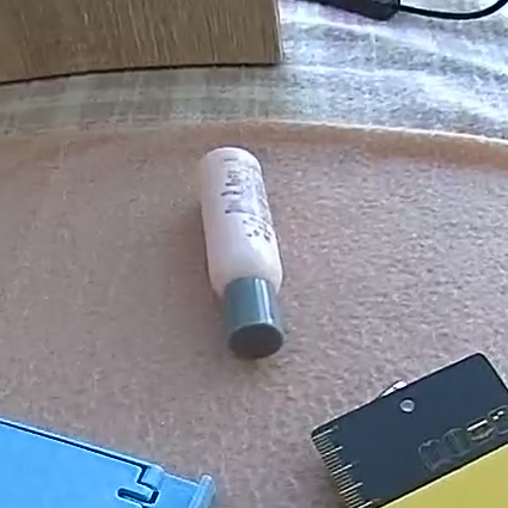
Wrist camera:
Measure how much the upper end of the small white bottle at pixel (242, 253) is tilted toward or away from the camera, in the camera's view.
away from the camera by 41°

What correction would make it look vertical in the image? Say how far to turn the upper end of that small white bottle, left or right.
turn it right by 7°

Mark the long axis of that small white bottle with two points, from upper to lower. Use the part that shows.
(227, 146) and (254, 360)

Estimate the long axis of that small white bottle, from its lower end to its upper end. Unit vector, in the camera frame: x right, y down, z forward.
x=-0.08, y=-0.76, z=0.65

